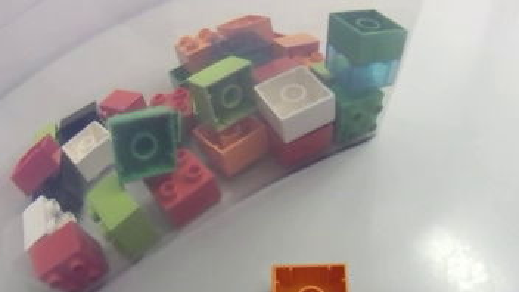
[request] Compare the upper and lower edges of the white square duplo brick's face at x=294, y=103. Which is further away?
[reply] the lower edge
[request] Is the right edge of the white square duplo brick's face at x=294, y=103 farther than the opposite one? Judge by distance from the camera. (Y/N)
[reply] Y
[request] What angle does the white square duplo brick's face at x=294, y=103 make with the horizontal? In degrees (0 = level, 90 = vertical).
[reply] 86 degrees
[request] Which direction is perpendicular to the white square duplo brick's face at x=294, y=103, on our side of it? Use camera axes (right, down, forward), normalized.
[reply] [0.49, 0.61, -0.62]
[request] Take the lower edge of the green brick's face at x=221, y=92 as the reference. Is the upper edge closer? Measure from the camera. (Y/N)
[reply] Y
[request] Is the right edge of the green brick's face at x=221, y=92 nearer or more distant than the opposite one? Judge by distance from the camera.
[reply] more distant
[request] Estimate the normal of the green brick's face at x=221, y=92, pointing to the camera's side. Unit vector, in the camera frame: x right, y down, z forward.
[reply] [0.49, 0.64, -0.59]
